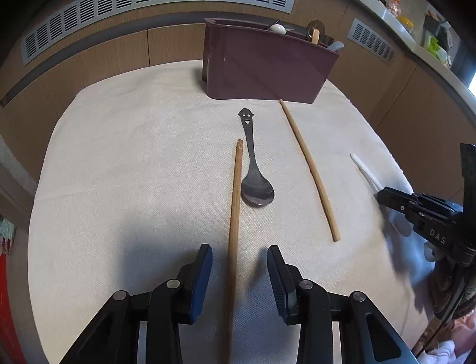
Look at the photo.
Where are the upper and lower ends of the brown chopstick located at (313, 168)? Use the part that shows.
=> (279, 99) and (337, 241)
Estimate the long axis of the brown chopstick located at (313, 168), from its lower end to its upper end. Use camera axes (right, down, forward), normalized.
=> [-0.13, -0.83, 0.54]
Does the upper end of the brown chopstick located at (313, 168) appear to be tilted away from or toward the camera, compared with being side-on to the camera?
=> away
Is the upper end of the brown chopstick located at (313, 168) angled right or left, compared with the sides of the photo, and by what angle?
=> 22° left
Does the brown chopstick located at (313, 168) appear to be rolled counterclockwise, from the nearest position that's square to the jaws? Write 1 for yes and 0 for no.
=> 1
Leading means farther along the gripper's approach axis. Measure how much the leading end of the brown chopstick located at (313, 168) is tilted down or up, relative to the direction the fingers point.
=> 48° up
